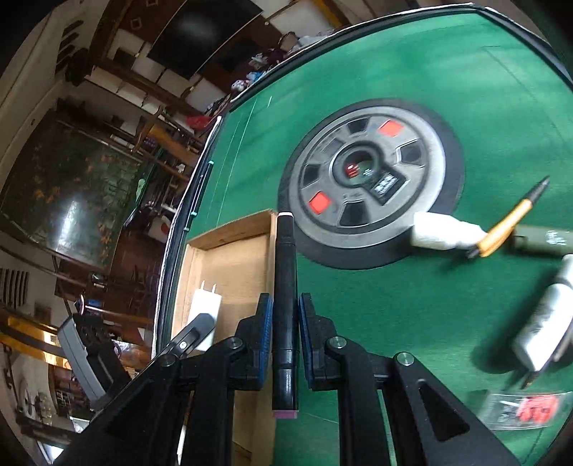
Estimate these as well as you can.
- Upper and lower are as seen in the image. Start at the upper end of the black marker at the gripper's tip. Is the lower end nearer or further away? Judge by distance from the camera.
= Nearer
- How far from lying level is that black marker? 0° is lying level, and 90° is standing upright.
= 9°
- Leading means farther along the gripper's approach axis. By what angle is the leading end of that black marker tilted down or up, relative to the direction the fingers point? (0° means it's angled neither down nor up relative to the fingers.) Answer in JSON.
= {"direction": "up", "degrees": 40}
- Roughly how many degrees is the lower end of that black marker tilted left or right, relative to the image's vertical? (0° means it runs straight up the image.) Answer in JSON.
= {"direction": "none", "degrees": 0}
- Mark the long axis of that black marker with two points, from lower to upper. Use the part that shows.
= 285,417 and 286,212
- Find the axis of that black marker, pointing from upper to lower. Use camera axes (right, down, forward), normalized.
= (0.00, 0.79, -0.61)
